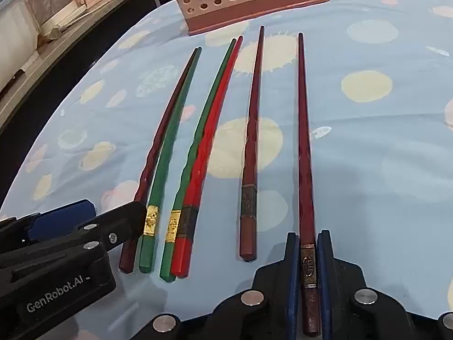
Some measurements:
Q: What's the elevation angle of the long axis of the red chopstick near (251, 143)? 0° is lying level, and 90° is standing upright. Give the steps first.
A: Ends: upper (262, 25); lower (247, 261)
Axis, lower to upper (right, down, forward): [0.09, -0.79, 0.61]
Up: [-0.38, -0.59, -0.71]
Result: 0 deg
